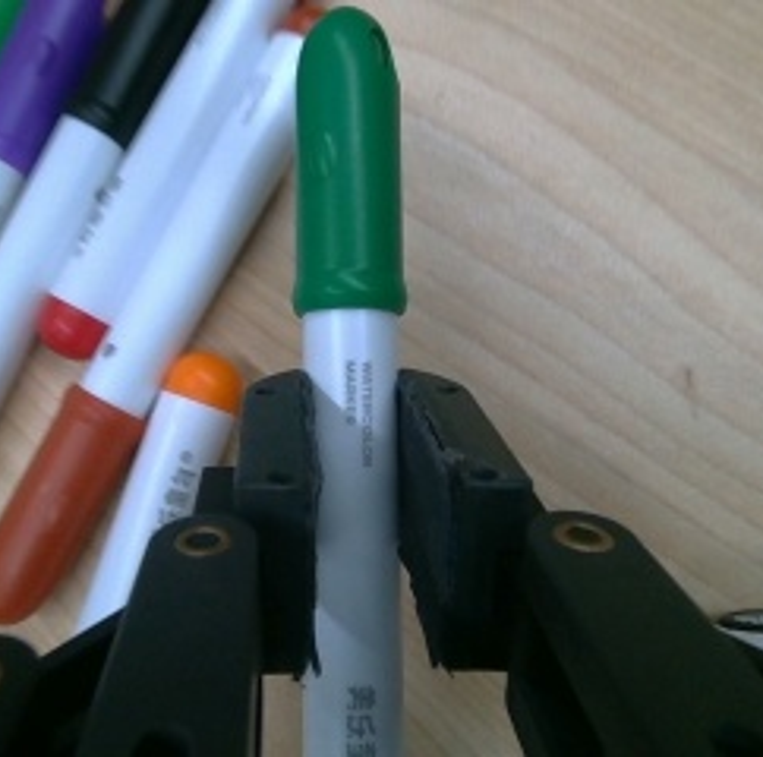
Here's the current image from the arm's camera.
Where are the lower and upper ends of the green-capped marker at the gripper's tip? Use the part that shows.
(353, 316) and (343, 8)
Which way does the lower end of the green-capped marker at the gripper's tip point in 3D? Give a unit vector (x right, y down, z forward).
x=0.03, y=1.00, z=-0.06
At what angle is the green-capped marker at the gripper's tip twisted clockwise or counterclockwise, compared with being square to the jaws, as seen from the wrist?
CCW by 2 deg
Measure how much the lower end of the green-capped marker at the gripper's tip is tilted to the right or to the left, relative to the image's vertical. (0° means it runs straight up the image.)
right by 2 deg
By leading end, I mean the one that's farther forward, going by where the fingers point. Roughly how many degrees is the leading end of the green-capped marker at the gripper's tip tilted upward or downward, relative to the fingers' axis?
up by 69 deg
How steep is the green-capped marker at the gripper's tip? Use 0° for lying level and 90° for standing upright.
4 deg
